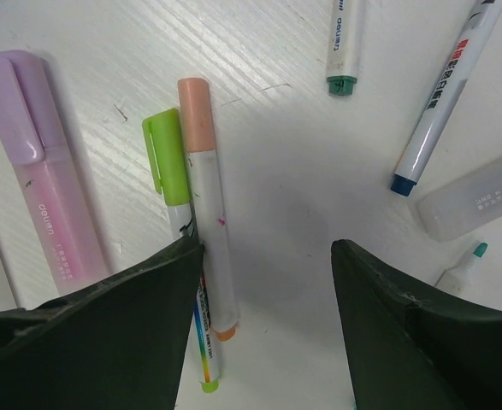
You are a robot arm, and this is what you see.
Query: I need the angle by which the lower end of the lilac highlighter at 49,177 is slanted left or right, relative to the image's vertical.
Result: Right by 17°
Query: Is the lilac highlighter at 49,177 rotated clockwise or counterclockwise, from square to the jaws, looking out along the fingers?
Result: Counterclockwise
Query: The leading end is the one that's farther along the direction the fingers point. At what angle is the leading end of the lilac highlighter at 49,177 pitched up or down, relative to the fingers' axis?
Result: Up by 56°
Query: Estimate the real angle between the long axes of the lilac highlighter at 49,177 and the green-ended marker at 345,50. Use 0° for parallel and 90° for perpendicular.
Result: 11°
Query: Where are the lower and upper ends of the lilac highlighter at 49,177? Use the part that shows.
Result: 83,287 and 9,50
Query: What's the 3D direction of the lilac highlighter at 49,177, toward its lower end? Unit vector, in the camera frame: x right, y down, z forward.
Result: x=0.14, y=0.95, z=0.27
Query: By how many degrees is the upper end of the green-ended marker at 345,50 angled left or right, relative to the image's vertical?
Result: Right by 4°
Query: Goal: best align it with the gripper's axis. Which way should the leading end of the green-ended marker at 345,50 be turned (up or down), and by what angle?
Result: Turn it down by 51°
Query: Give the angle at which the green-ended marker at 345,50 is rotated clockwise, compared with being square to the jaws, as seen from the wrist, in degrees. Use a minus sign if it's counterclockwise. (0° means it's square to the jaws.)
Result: 3
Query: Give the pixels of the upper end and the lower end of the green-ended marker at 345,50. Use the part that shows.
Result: 349,0 and 341,95
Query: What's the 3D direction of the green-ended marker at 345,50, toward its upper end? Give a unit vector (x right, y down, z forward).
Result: x=0.03, y=-0.98, z=-0.20
